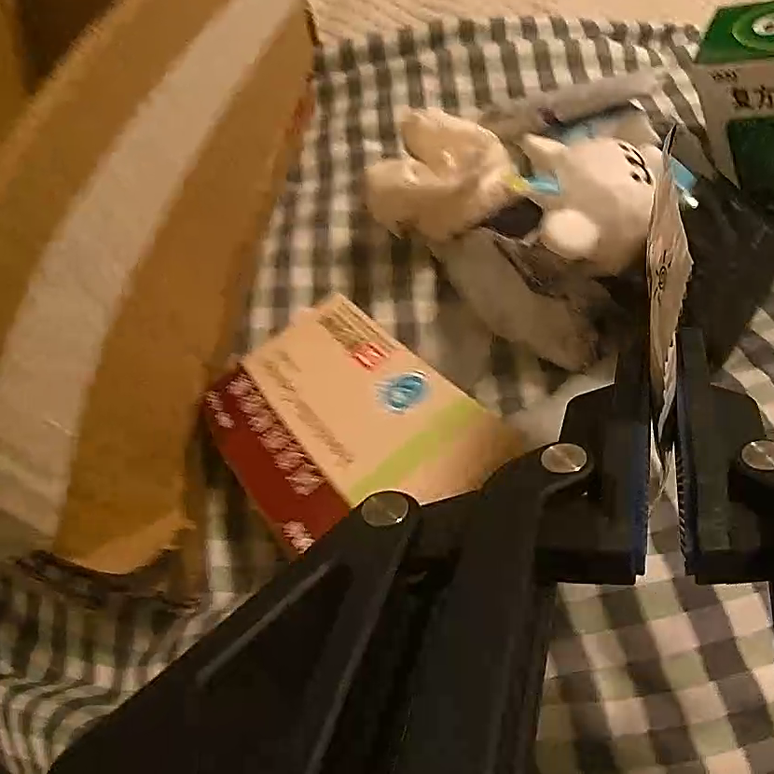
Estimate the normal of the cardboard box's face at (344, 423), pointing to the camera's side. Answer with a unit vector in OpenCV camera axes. (-0.34, -0.61, -0.71)
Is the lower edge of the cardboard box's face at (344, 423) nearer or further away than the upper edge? Nearer
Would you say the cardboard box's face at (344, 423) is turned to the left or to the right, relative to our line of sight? To the left
